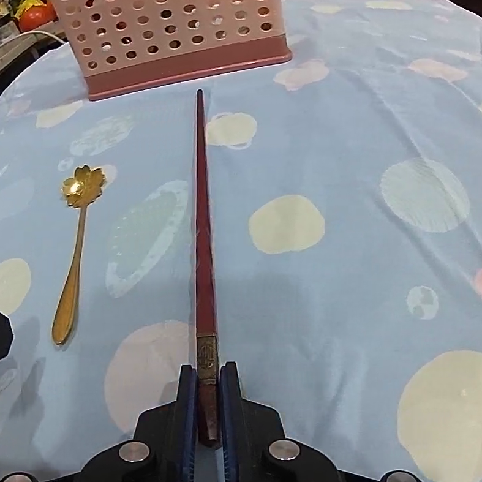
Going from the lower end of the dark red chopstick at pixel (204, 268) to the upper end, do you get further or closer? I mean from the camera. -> further
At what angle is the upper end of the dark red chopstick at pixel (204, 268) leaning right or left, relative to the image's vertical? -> left by 2 deg
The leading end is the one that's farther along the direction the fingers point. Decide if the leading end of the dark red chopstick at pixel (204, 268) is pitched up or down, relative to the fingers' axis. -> up
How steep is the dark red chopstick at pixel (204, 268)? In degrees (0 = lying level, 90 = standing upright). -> 2 deg
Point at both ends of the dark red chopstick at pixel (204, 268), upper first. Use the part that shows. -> (199, 89) and (210, 447)
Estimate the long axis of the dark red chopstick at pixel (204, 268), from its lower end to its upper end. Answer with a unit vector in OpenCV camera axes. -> x=-0.08, y=-0.72, z=0.69
